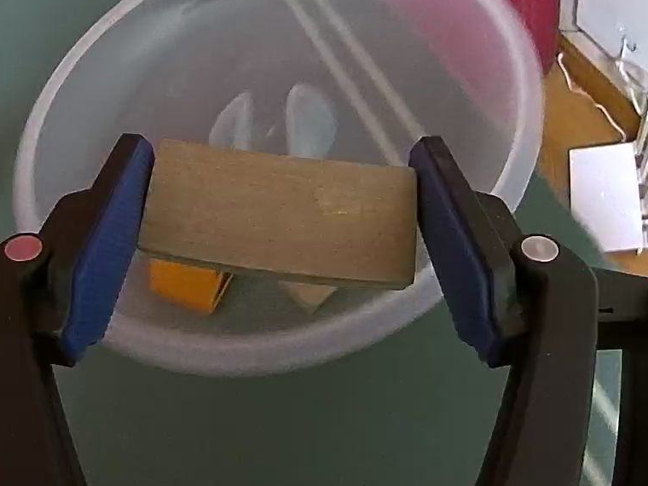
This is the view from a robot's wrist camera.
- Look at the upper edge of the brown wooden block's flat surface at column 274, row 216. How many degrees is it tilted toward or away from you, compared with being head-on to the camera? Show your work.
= Normal (right, down, forward): [-0.01, -0.18, -0.98]
Result: Away by 14°.
